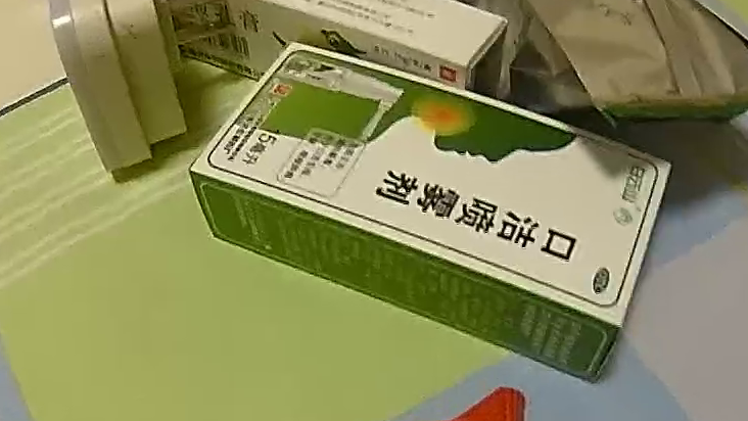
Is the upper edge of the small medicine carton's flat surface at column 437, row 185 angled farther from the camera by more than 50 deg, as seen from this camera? No.
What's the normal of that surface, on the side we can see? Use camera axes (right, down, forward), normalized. [-0.03, -0.60, -0.80]
